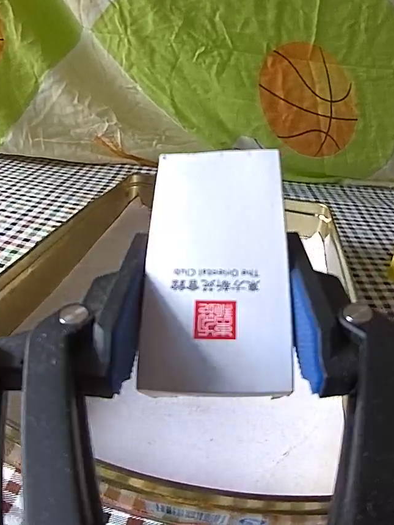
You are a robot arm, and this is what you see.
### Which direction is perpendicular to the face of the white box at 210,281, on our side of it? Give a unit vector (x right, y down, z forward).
[-0.09, -0.35, -0.93]

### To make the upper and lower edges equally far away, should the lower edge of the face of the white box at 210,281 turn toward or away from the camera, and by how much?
Turn it 18 degrees away from the camera

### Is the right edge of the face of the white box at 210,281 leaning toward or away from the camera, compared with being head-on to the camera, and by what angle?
4 degrees toward

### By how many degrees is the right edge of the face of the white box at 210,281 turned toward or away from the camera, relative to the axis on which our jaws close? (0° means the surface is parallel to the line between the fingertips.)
4 degrees toward

